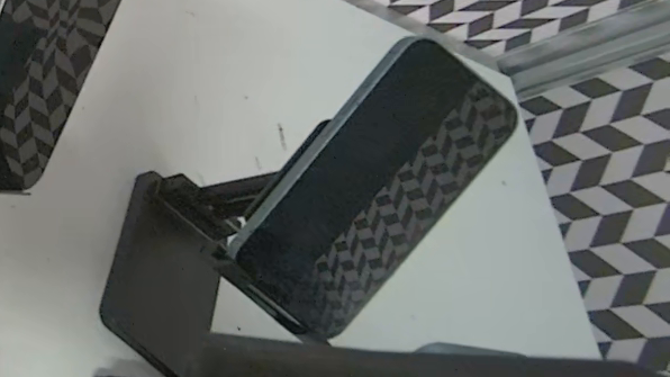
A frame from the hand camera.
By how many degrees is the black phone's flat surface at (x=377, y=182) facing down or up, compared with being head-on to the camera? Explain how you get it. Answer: Normal (right, down, forward): x=0.57, y=0.19, z=-0.80
Result: Down by 13 deg
